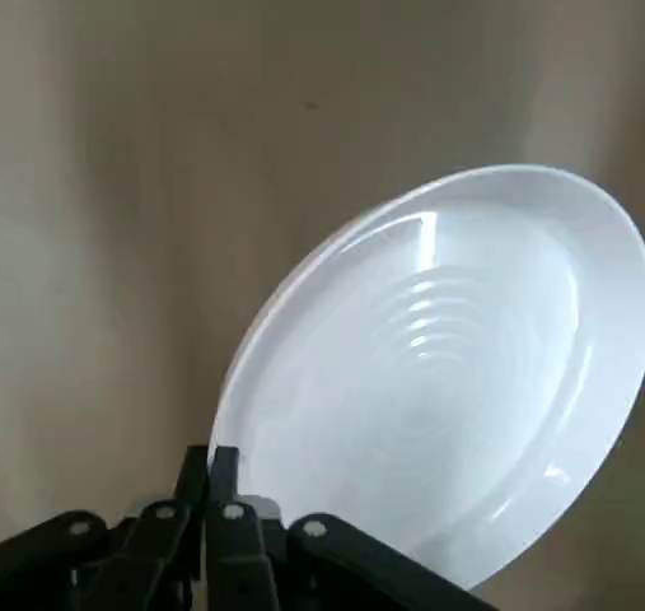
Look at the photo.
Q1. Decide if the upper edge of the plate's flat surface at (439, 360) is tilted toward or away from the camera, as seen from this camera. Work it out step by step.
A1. Normal (right, down, forward): [0.42, 0.30, -0.86]
Result: Toward

